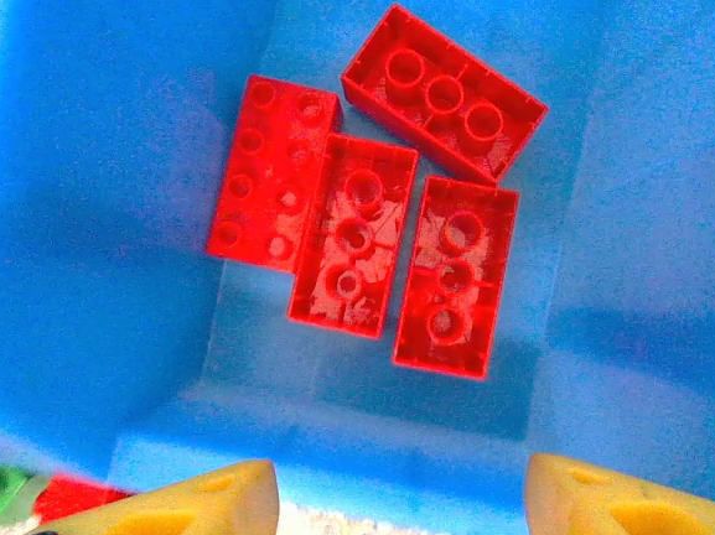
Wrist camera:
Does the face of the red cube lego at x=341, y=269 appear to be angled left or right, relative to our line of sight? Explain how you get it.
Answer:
Normal (right, down, forward): [-0.11, -0.07, -0.99]
Result: Left.
